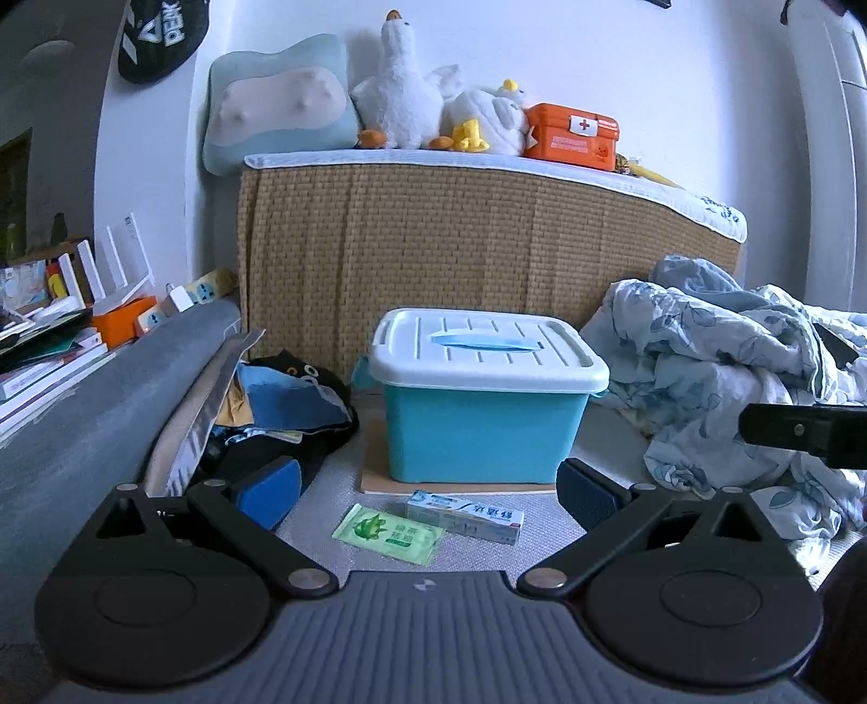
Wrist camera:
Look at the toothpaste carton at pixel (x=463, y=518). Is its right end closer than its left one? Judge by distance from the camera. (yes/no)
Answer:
yes
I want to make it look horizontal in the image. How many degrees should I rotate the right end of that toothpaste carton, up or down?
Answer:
turn it 14 degrees up
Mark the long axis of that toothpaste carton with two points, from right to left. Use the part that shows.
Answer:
(x=520, y=531) and (x=407, y=502)
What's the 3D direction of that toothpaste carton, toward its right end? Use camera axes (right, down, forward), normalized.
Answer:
[0.94, 0.16, -0.31]
